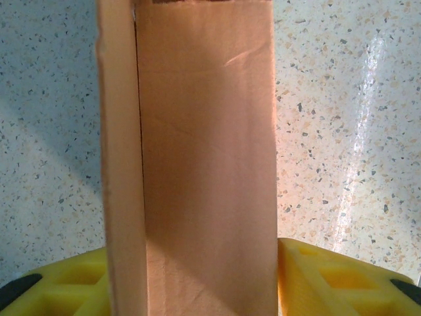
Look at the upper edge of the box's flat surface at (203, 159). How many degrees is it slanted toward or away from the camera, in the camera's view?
3° toward
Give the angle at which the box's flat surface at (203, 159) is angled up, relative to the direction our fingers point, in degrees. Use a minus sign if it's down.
24
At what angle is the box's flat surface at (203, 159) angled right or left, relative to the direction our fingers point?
1° right
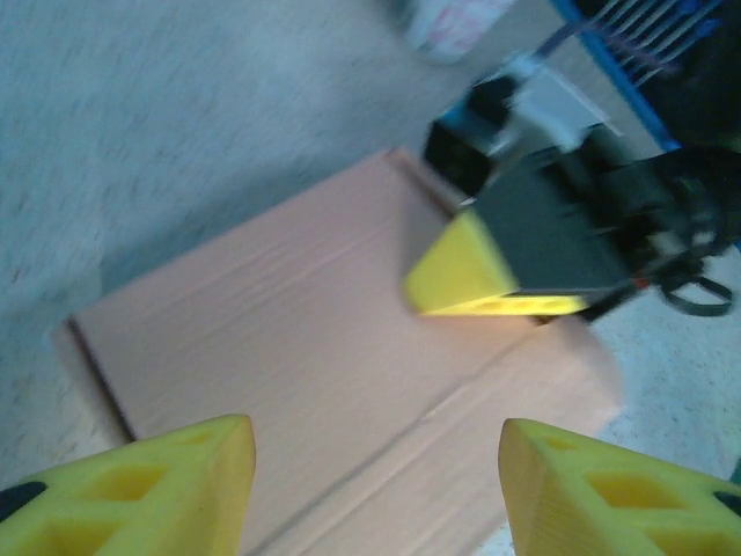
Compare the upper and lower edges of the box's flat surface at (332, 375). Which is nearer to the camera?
lower
